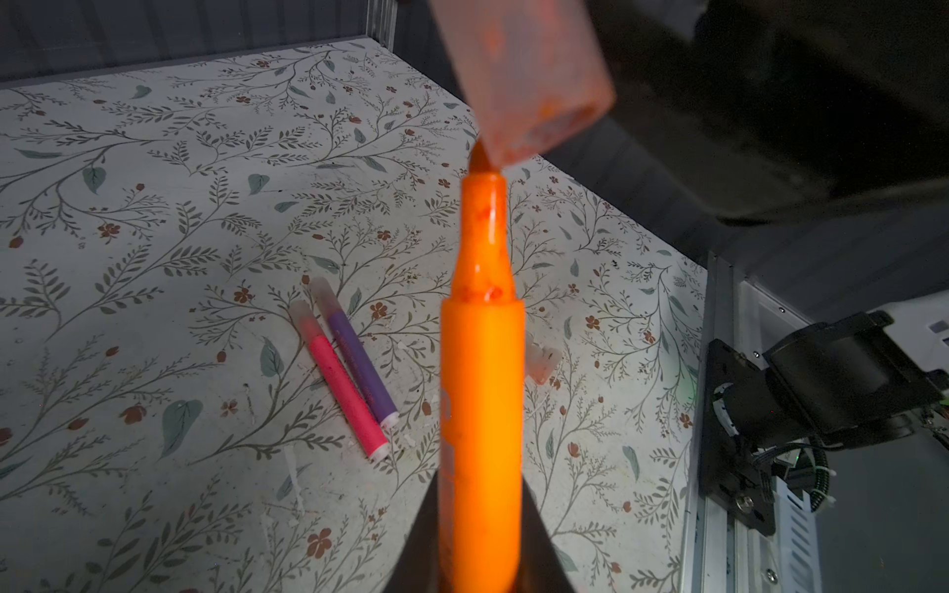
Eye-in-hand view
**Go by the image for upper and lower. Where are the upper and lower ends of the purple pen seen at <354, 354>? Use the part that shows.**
<315, 278> and <393, 428>

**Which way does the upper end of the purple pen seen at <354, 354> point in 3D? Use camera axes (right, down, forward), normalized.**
x=-0.57, y=-0.74, z=0.35

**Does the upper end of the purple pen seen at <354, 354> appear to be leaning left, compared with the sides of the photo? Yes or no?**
yes

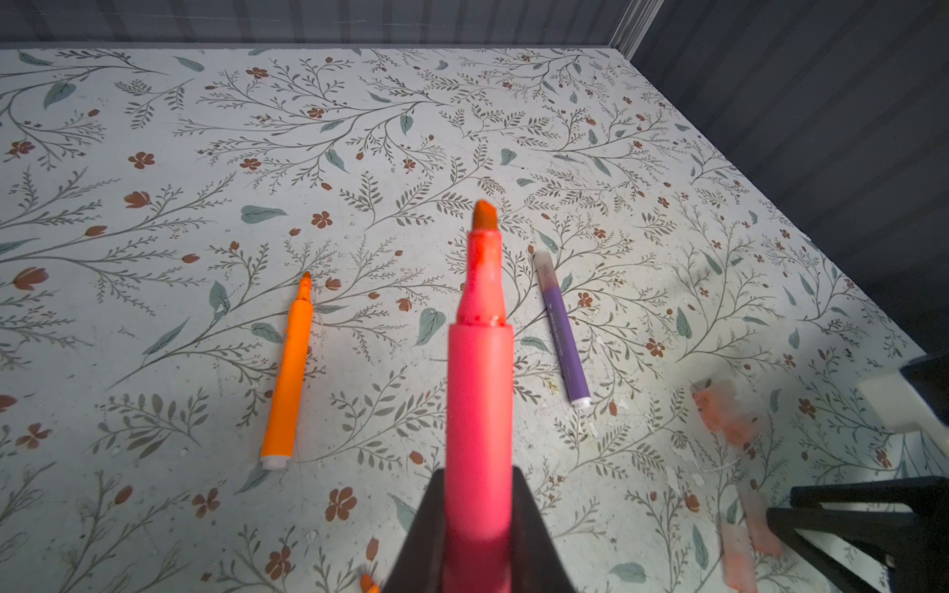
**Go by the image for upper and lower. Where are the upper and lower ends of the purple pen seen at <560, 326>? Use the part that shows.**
<540, 249> and <581, 408>

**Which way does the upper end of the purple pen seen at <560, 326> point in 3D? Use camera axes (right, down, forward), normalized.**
x=-0.12, y=-0.86, z=0.49

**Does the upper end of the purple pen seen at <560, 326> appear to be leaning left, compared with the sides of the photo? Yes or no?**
yes

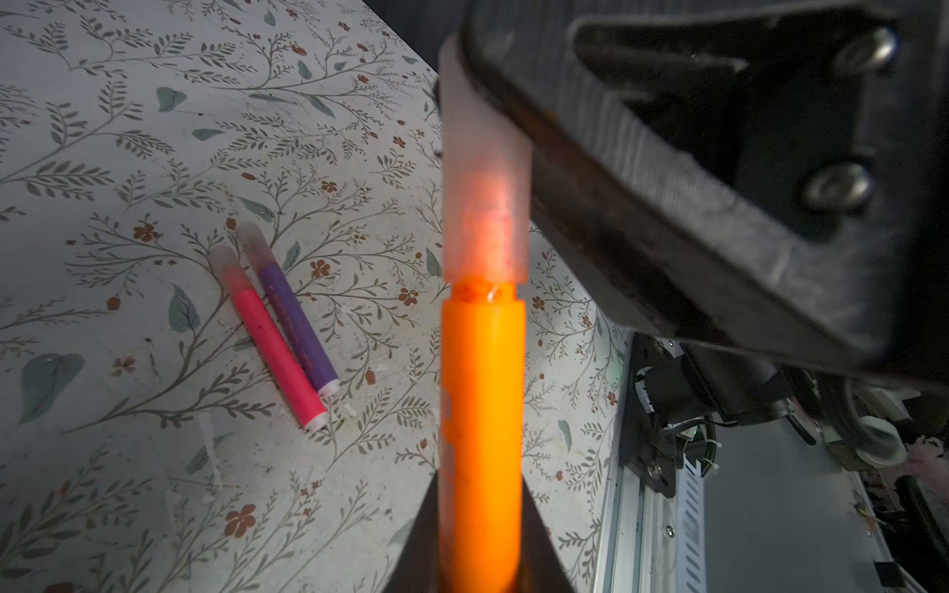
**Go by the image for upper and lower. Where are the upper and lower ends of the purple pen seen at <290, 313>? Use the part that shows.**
<243, 222> and <332, 395>

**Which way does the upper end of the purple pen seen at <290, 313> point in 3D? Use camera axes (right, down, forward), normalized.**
x=-0.56, y=-0.81, z=0.20

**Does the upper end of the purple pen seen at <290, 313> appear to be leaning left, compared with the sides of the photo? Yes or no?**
yes

